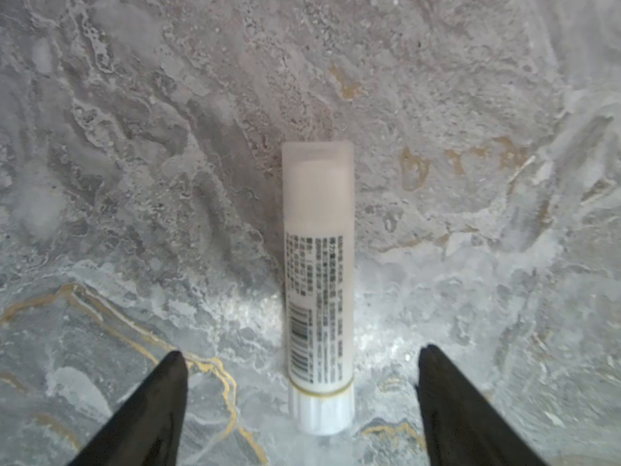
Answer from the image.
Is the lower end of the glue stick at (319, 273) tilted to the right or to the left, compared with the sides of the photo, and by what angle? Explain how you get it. Ends: lower (321, 435); upper (318, 141)
Result: 1 degree right.
